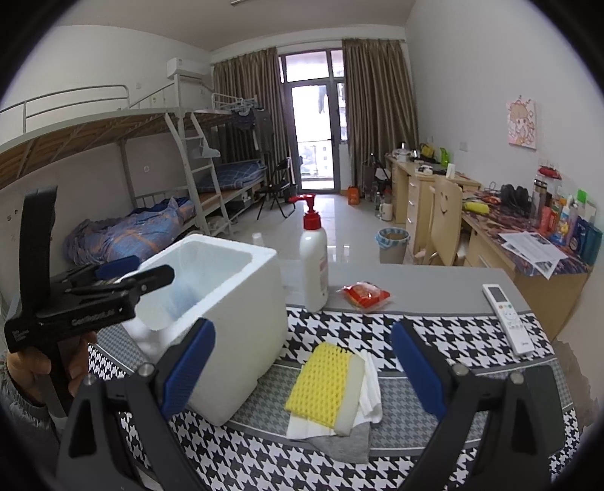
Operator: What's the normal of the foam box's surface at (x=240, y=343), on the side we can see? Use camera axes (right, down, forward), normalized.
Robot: (0.87, 0.17, -0.46)
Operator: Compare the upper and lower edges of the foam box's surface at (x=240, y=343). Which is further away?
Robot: lower
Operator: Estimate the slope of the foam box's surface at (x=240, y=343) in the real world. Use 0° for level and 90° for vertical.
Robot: 89°
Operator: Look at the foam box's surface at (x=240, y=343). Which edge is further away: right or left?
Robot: right
